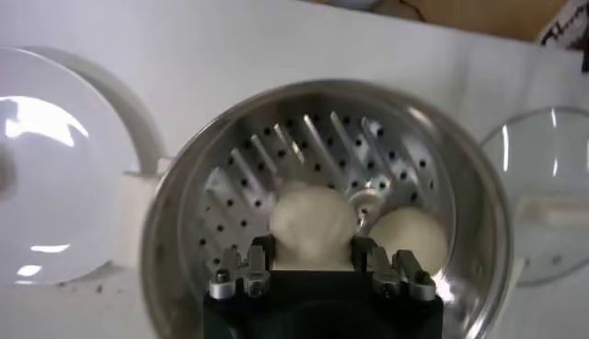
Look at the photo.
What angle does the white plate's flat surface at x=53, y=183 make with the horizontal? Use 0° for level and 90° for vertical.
2°.
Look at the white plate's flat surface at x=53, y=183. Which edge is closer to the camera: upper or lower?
Upper.
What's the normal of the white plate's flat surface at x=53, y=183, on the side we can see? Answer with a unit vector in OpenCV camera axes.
x=0.03, y=0.20, z=-0.98
